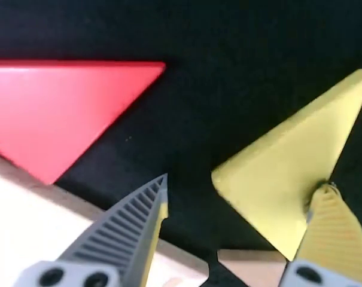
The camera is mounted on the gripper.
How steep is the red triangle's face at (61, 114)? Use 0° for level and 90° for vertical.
1 degree.
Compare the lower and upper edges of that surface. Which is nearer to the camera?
Upper.
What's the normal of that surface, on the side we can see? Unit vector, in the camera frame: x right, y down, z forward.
x=0.03, y=0.53, z=-0.84
